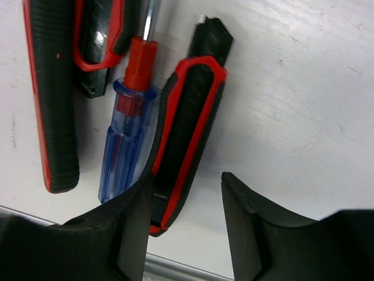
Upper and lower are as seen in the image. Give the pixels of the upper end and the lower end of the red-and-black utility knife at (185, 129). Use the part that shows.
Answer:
(213, 17) and (158, 236)
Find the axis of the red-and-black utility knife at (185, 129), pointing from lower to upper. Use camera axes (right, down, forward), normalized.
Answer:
(0.23, -0.88, -0.41)
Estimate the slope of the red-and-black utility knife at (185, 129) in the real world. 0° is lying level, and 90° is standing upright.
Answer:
5°
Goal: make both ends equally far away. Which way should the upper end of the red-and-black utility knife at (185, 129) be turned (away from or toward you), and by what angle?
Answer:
turn it 27° away from me
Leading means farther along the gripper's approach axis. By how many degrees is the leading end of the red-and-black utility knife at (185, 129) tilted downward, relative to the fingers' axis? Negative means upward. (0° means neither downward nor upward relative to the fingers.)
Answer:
-67
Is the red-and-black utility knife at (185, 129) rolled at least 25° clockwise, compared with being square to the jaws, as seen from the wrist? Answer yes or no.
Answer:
no
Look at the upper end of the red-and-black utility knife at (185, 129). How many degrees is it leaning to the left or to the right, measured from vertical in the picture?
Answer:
14° to the right
